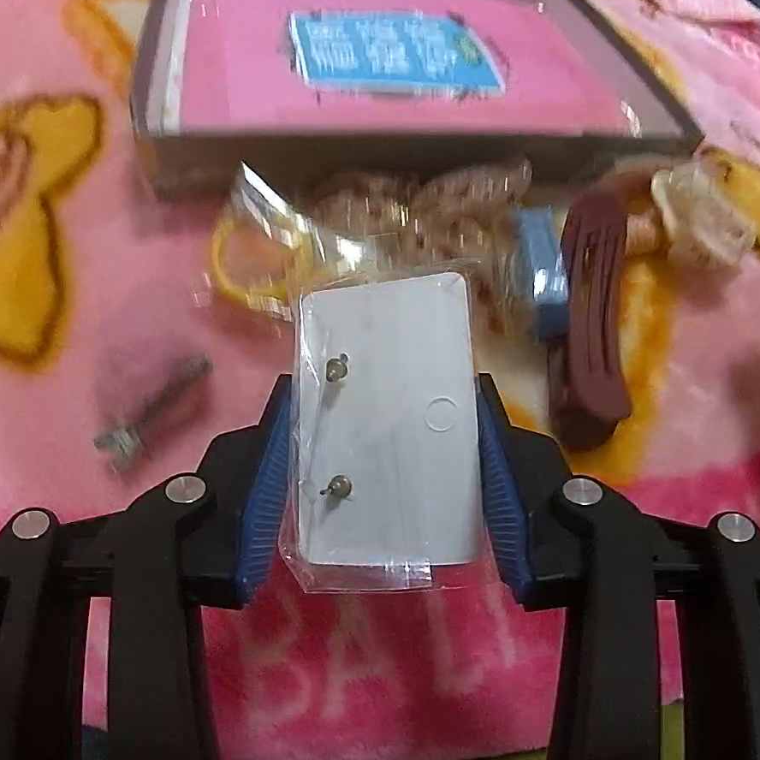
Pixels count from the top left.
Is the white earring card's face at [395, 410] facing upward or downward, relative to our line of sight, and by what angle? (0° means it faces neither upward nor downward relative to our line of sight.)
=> 18° upward.
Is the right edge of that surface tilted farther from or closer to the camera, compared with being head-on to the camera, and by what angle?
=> 2° farther from the camera.
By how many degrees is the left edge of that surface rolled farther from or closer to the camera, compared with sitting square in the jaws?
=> 1° farther from the camera.
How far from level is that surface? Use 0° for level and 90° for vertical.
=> 10°.
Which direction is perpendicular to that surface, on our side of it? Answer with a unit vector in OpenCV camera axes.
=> x=0.00, y=-0.36, z=-0.93
